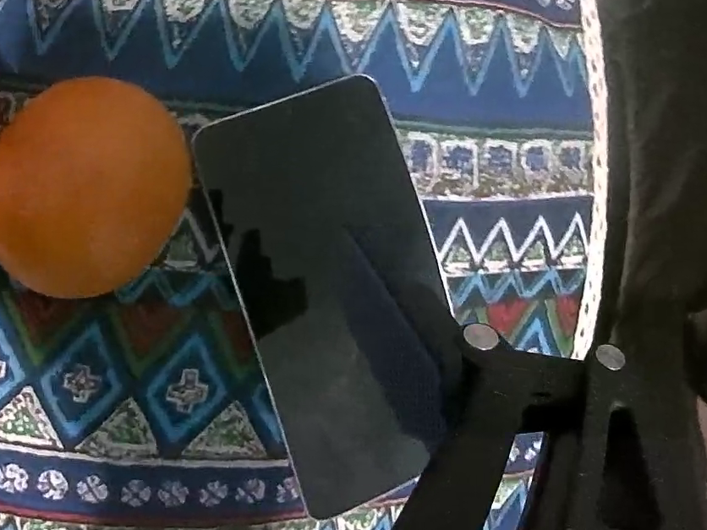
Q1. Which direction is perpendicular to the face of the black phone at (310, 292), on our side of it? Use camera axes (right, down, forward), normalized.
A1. [0.38, 0.06, -0.92]

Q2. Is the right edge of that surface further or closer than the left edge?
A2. Further

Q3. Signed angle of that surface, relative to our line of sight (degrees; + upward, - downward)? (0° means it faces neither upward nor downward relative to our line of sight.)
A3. -7

